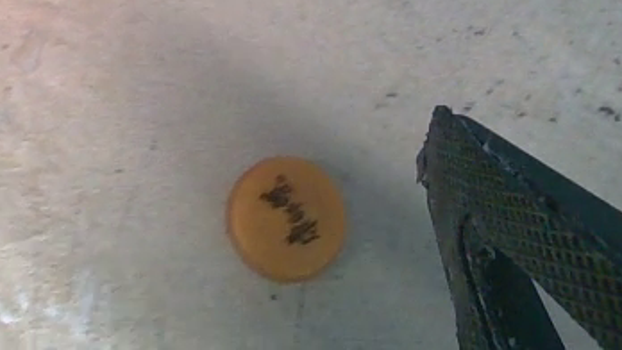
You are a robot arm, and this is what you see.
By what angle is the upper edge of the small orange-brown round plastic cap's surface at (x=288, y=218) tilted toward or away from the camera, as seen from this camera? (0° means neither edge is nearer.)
away by 7 degrees
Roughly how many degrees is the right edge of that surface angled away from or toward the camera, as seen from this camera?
away by 7 degrees
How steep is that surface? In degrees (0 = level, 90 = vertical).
1 degree
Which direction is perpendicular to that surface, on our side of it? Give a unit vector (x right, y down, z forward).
x=0.15, y=-0.17, z=-0.97
